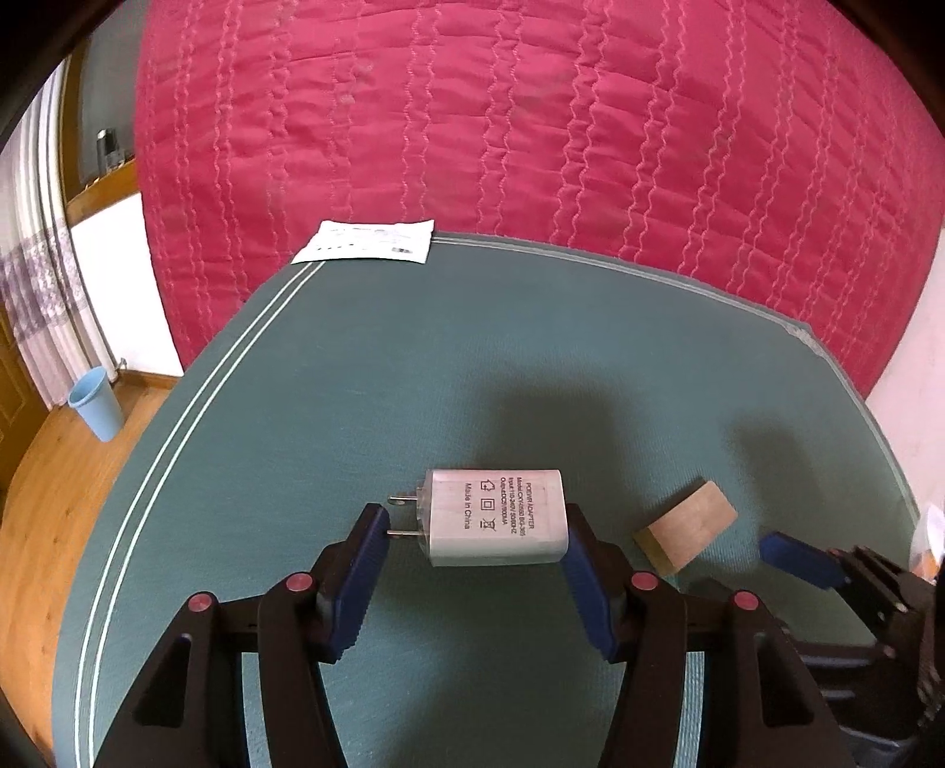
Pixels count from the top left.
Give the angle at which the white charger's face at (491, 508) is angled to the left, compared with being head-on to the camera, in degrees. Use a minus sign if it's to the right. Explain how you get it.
Normal (right, down, forward): (0.05, -0.64, -0.76)
Result: -6
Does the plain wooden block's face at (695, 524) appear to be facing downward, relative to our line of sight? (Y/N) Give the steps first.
Normal (right, down, forward): (0.11, -0.69, -0.72)
Result: N
